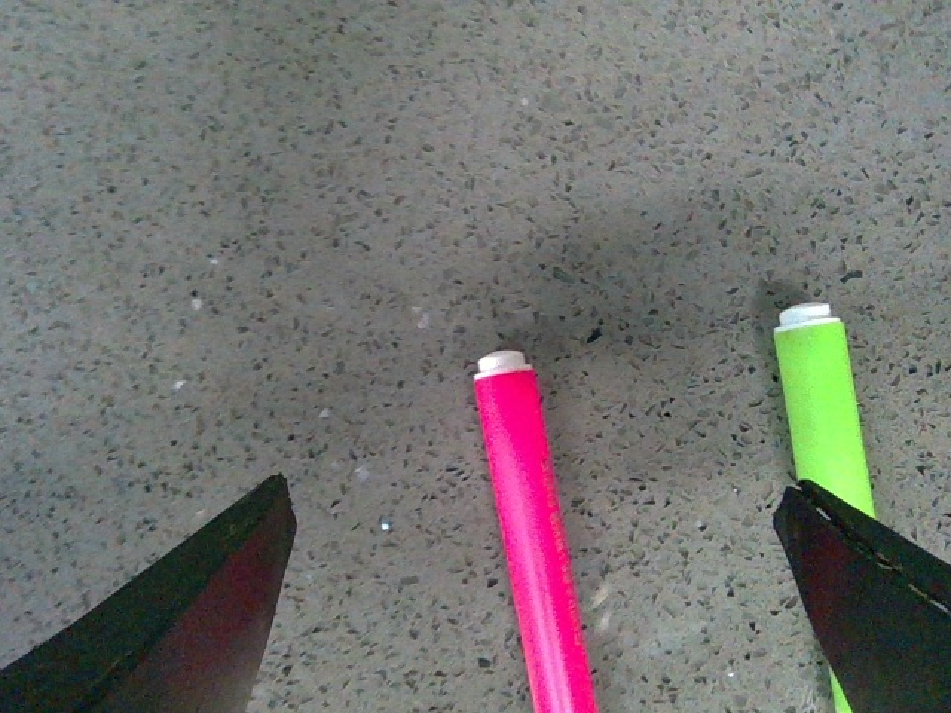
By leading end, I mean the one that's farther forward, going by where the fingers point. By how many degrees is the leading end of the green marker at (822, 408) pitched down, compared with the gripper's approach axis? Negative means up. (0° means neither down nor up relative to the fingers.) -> -54
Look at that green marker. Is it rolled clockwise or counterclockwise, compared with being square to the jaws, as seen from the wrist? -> Counterclockwise.
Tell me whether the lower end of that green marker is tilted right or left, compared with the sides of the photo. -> Right.
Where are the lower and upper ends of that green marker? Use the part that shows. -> (844, 517) and (800, 304)
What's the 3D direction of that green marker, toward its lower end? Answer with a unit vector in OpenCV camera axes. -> (0.14, 0.98, -0.12)
